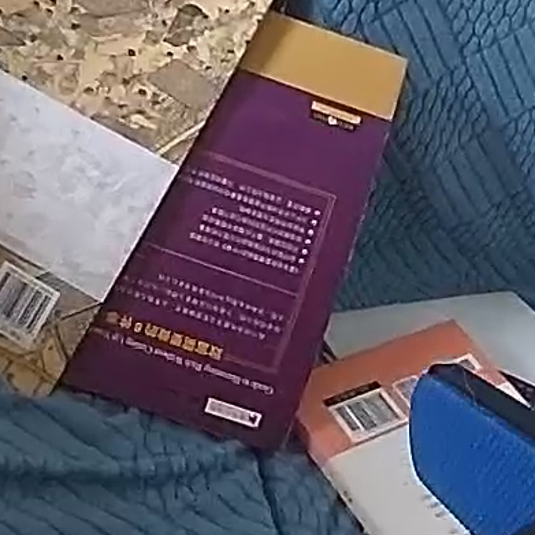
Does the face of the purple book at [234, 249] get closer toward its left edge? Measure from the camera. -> Yep
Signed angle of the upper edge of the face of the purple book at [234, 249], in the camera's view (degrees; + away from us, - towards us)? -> -3
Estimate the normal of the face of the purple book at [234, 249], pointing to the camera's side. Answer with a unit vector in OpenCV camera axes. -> x=0.27, y=0.07, z=-0.96
